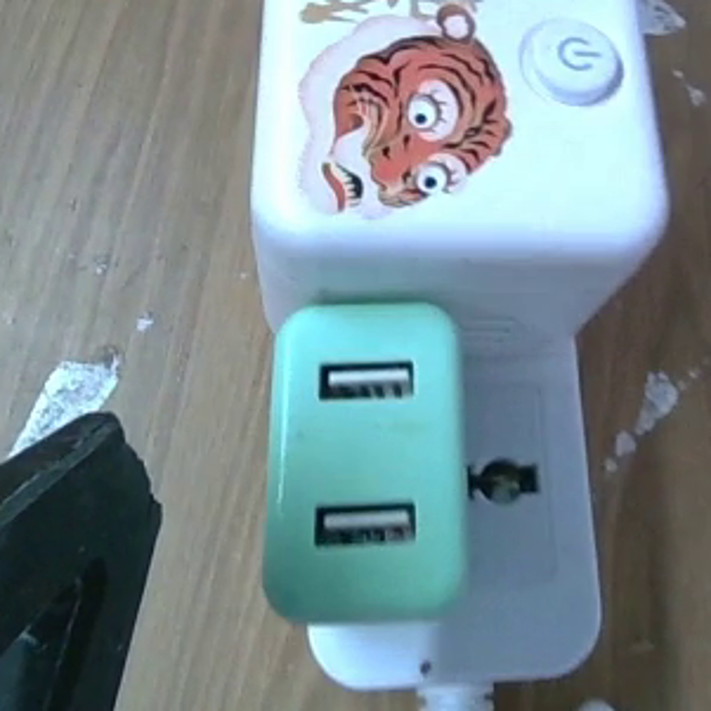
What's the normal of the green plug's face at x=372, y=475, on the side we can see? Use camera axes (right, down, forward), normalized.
[-0.07, -0.23, -0.97]
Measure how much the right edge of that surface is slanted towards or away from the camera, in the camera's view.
3° towards
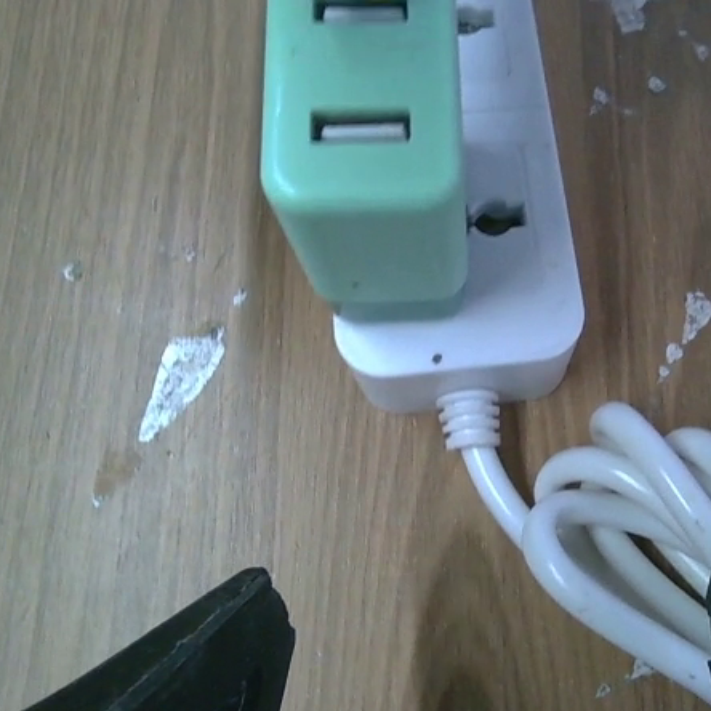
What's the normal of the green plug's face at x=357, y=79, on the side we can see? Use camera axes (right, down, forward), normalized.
[-0.16, -0.25, -0.96]
